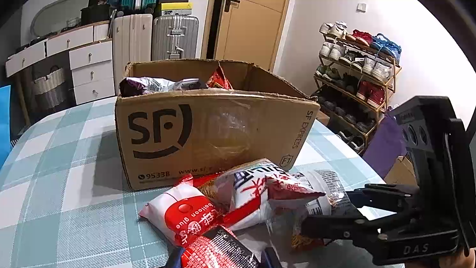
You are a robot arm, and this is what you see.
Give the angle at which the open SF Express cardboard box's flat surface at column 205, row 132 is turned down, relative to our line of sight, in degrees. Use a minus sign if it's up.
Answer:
33
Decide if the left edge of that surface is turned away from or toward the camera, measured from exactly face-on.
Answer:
toward
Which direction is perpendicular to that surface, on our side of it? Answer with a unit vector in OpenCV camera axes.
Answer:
[0.36, 0.54, -0.76]
